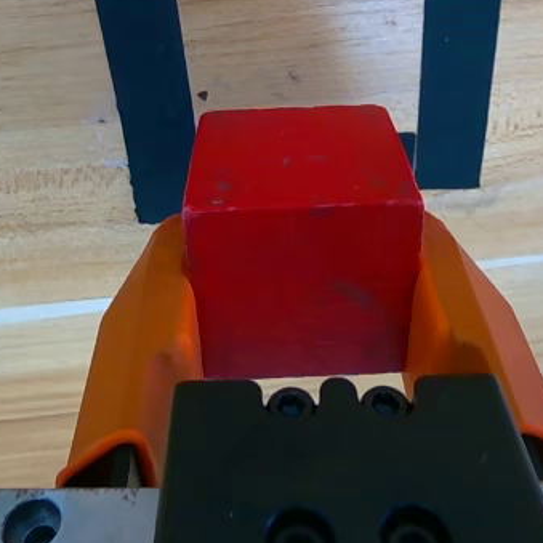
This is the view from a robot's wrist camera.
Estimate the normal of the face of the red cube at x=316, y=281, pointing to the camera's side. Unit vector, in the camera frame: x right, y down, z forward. (0.02, 0.63, -0.78)
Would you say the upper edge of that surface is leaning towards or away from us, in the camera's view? Towards.
